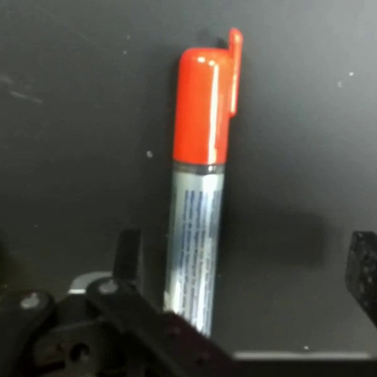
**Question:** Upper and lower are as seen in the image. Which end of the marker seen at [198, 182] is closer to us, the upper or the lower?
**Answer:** Upper

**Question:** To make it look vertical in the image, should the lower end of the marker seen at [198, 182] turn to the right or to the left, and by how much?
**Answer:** Turn it 5 degrees right

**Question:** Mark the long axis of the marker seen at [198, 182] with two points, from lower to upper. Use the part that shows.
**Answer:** [186, 333] and [210, 27]

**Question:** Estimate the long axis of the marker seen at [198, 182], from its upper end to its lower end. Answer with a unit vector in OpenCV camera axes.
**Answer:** x=-0.07, y=0.96, z=0.26

